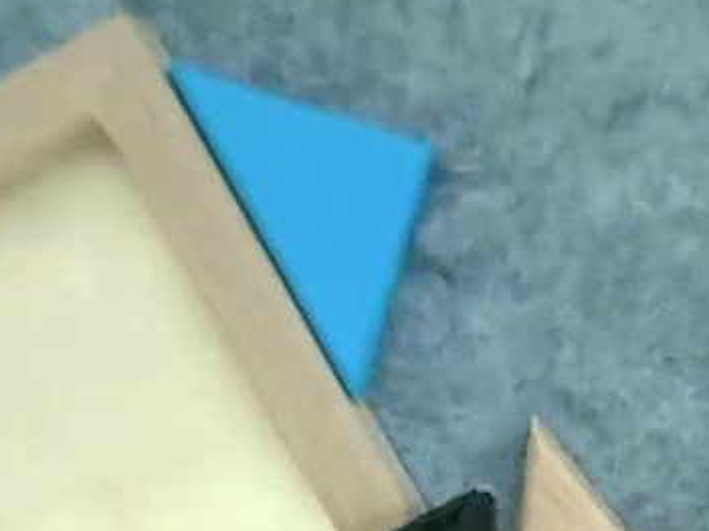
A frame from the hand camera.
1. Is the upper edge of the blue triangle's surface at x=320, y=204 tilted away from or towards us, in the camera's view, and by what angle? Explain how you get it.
Normal (right, down, forward): x=-0.17, y=-0.01, z=-0.98
Result: Away by 4°.
